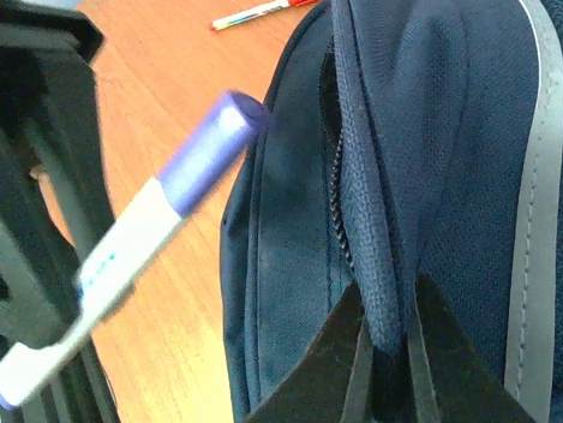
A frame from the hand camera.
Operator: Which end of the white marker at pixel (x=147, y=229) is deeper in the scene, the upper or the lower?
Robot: lower
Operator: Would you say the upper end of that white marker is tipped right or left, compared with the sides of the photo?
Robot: right
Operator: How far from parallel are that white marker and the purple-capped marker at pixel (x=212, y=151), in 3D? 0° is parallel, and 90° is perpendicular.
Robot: 3 deg
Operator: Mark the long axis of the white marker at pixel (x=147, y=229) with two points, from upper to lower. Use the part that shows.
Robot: (x=249, y=95) and (x=7, y=409)
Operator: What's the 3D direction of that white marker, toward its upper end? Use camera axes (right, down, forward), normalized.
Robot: (0.56, -0.65, -0.51)
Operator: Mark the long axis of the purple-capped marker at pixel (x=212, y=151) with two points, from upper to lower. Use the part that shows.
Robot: (x=253, y=98) and (x=168, y=208)
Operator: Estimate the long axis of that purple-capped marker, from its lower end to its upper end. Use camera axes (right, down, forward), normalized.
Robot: (0.56, -0.63, -0.54)
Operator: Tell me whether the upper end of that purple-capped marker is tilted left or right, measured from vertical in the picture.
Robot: right
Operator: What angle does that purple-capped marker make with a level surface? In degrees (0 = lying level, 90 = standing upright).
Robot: 19 deg
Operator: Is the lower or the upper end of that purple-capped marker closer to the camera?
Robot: upper
